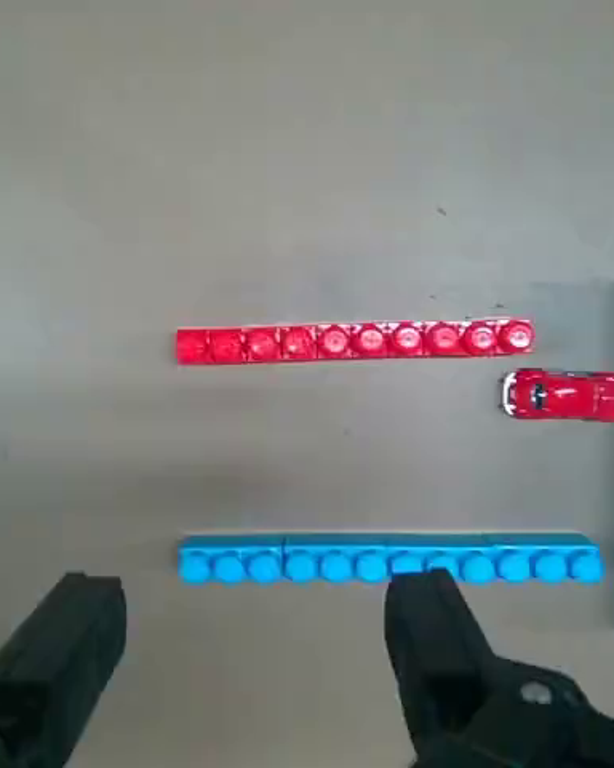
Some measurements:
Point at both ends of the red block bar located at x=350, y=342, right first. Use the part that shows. x=533, y=336 and x=176, y=348
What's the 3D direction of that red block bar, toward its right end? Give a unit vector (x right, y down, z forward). (1.00, -0.03, -0.06)
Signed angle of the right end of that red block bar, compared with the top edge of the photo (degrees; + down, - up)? -2
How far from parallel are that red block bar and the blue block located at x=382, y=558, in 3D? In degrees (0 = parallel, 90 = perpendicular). 4°
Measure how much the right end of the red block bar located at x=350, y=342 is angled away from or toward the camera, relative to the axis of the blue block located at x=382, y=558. 4° toward
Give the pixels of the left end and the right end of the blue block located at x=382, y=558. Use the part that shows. x=179, y=561 and x=600, y=553
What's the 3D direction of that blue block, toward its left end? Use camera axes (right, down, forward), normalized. (-1.00, 0.02, 0.00)
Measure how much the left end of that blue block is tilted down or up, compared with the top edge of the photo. 1° down
